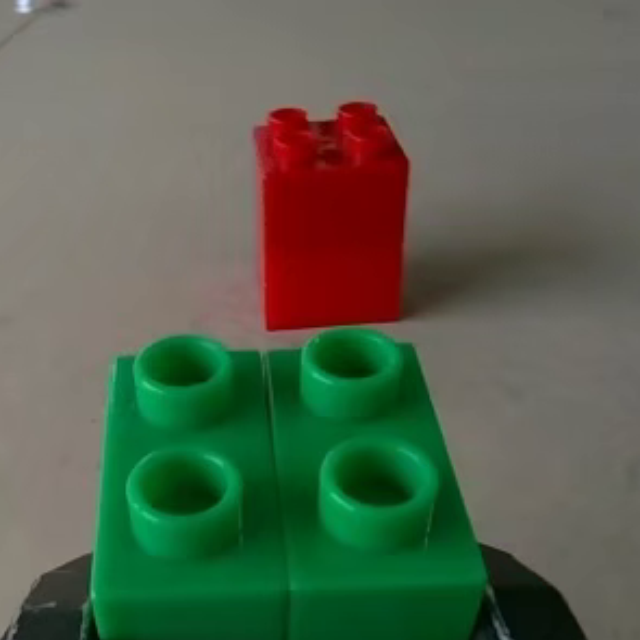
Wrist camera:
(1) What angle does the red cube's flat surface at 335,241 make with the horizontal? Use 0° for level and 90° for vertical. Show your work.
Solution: Normal (right, down, forward): (0.15, 0.43, -0.89)
Up: (-0.01, -0.86, -0.50)
Result: 86 degrees
